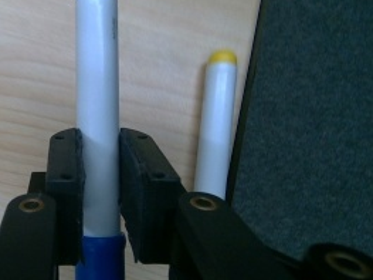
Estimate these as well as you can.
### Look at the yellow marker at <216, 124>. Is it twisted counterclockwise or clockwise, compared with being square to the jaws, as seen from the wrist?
clockwise

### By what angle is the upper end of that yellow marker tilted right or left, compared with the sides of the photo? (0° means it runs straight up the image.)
5° right

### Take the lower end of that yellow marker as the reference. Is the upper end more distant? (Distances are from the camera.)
yes

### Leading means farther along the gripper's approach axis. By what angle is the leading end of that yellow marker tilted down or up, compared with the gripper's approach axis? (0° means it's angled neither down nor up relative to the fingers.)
61° up

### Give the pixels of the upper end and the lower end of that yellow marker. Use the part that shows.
<223, 50> and <210, 196>

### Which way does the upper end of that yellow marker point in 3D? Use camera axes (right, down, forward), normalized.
x=0.10, y=-0.97, z=0.22

